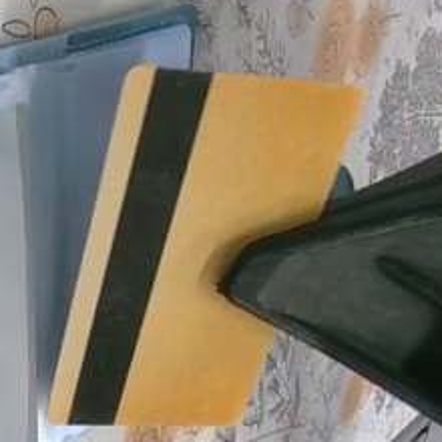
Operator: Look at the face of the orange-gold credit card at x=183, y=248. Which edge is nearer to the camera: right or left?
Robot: The left edge.
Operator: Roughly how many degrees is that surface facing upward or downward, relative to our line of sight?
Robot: 24 deg downward.
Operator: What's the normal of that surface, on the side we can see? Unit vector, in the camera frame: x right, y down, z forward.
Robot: [0.44, 0.35, -0.82]
